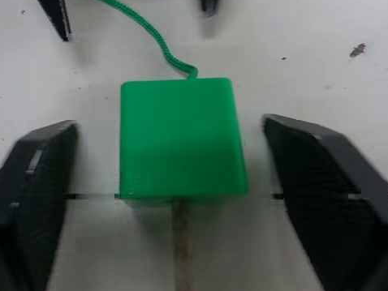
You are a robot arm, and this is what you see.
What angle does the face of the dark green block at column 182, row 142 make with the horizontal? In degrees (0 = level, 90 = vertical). 3°
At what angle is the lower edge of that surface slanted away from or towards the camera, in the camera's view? Towards the camera by 18°
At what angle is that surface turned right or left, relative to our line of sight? Right by 3°
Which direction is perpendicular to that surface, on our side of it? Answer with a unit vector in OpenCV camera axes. [0.08, -0.30, -0.95]
